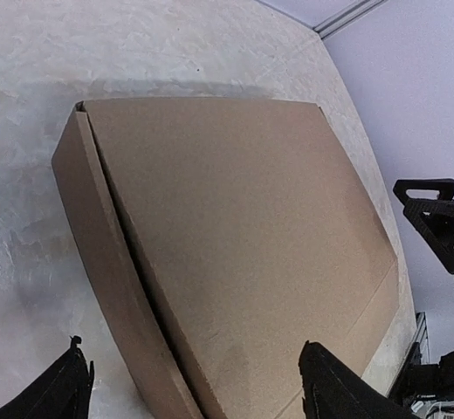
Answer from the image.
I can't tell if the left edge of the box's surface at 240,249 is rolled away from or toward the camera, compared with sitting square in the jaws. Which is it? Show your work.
Normal (right, down, forward): [0.62, -0.34, -0.71]
Line between the fingertips: [0.99, -0.02, 0.11]
Result: Toward.
